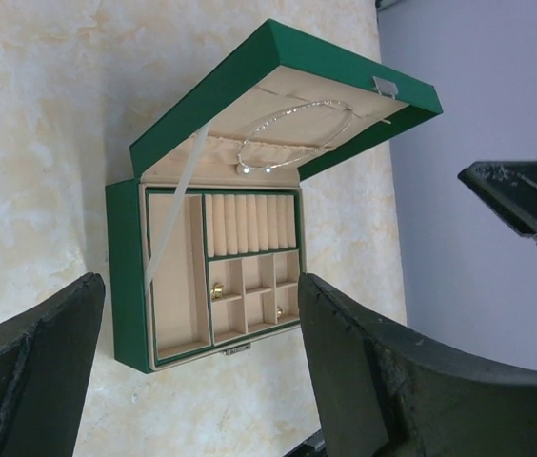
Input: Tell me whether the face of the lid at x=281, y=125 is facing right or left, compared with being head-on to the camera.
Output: Right
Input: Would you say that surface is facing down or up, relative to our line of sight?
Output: Down
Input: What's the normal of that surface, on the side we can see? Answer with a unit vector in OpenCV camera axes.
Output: (0.25, 0.96, -0.16)
